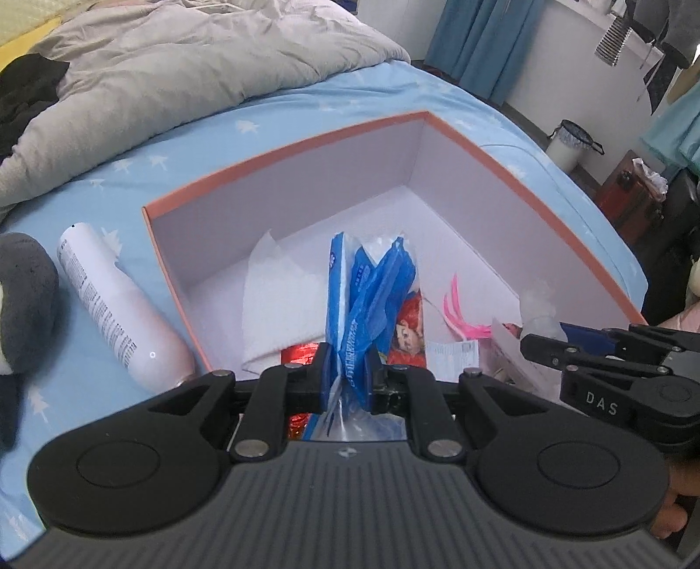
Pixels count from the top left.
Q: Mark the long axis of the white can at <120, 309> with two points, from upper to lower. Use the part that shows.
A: <70, 226> and <181, 386>
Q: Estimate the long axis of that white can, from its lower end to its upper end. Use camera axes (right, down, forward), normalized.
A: [-0.78, -0.60, 0.18]
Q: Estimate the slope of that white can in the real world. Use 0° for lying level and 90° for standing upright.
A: 0 degrees.
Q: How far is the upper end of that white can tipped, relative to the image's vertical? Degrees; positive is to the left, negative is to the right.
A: 35
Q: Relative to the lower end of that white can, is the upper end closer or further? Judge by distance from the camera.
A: Further.
